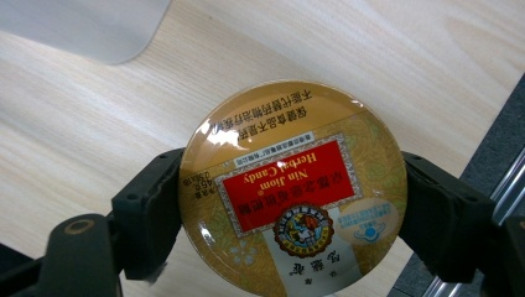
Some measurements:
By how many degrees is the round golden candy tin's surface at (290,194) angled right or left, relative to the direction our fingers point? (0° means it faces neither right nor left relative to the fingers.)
2 degrees left.
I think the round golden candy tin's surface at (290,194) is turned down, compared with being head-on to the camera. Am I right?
Yep.
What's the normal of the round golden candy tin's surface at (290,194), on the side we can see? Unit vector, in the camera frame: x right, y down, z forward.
[-0.02, 0.13, -0.99]
